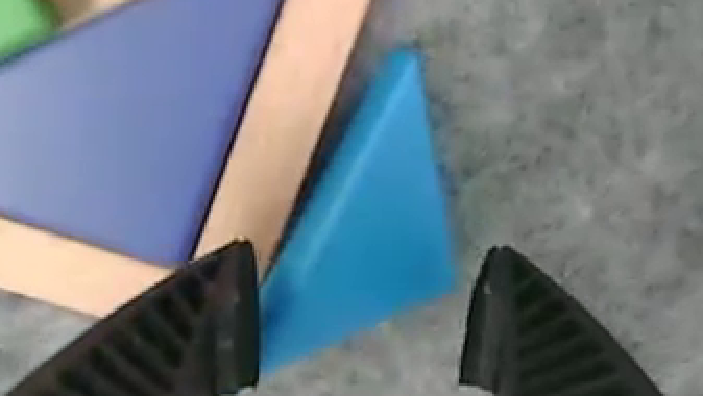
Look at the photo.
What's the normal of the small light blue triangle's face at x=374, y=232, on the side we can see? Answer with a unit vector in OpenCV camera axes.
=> [0.20, 0.26, -0.94]
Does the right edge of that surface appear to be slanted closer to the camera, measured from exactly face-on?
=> no
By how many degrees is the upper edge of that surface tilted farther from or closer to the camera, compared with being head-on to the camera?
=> closer by 18°
